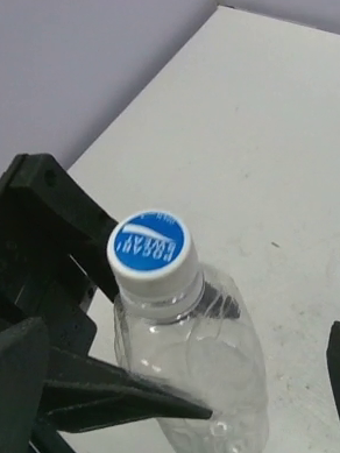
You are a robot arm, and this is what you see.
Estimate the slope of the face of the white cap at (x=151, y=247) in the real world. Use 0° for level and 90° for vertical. 15 deg
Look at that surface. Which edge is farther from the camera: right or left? left
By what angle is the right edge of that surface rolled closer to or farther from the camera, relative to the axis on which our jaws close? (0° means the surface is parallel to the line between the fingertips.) closer by 4 deg
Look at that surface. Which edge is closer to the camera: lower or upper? lower
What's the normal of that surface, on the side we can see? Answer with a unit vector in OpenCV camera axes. x=-0.12, y=-0.53, z=-0.84
